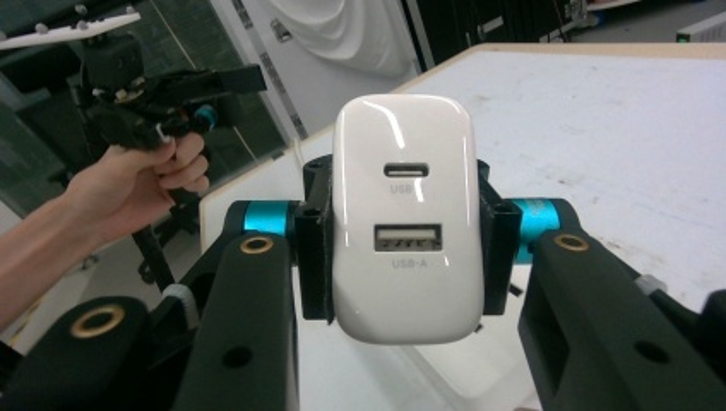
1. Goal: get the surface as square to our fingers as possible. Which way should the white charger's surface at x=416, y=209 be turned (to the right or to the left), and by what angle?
turn it right by 2°
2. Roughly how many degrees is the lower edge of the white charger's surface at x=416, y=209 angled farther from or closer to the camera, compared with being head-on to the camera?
closer by 8°
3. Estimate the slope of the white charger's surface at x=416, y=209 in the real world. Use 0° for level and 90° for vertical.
52°
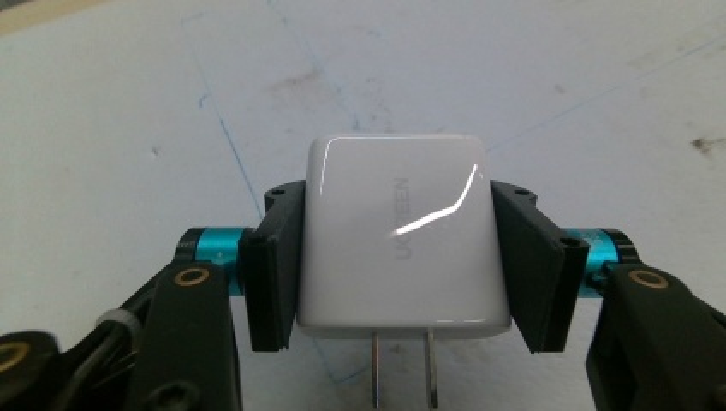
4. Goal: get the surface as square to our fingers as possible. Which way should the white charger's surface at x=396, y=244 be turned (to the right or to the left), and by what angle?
turn it left by 1°
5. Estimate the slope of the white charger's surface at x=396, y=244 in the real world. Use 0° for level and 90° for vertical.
6°
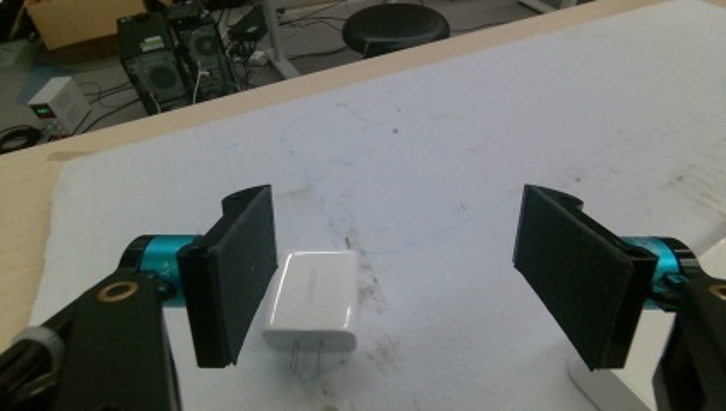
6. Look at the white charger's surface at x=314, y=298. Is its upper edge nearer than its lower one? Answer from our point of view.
nope
